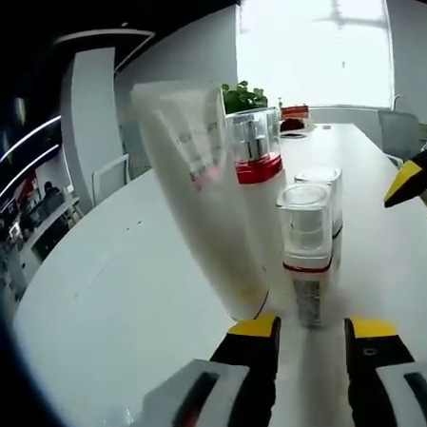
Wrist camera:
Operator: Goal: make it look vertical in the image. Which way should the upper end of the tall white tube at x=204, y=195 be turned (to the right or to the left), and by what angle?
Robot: turn it right by 17 degrees
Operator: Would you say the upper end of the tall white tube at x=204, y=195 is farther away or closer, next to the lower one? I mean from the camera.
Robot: closer
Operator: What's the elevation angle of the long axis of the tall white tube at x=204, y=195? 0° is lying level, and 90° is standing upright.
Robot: 86 degrees
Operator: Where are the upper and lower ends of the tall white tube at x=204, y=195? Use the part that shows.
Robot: x=180, y=69 and x=254, y=316
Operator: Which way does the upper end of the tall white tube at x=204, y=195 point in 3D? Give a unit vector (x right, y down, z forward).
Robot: x=-0.31, y=-0.88, z=-0.37
